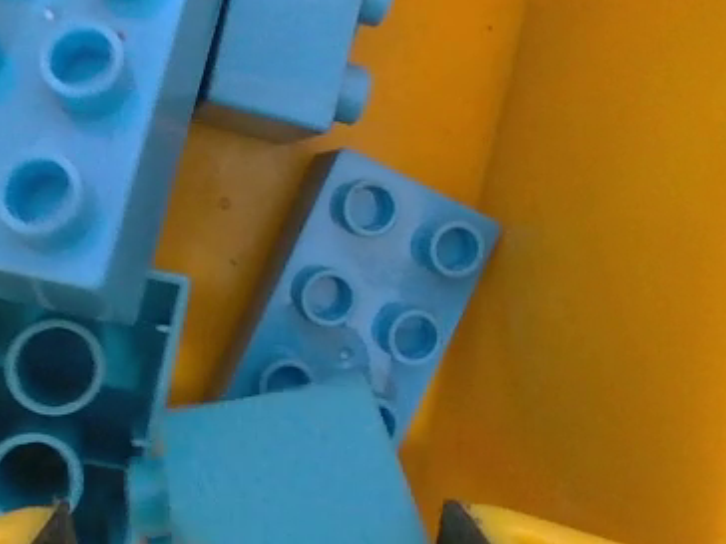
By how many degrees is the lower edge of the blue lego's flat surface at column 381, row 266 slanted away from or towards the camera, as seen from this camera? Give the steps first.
Normal (right, down, forward): x=0.26, y=0.09, z=-0.96
Result: 5° away
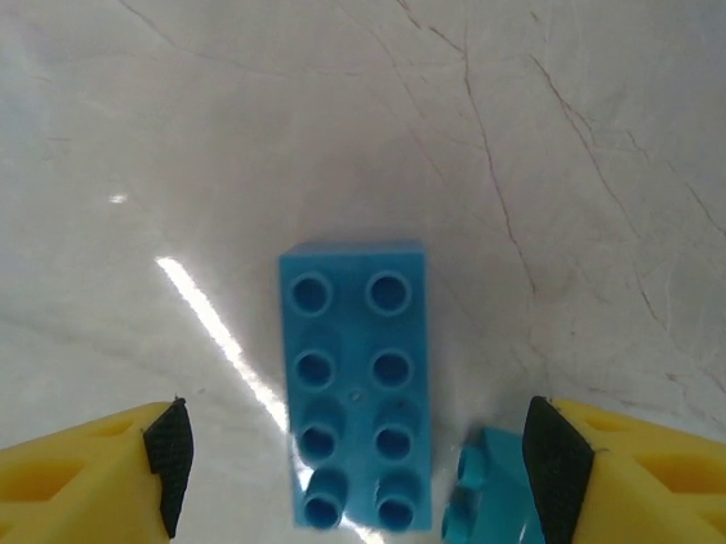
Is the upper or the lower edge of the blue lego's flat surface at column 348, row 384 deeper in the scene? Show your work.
Normal (right, down, forward): x=-0.09, y=0.21, z=-0.97
Result: lower
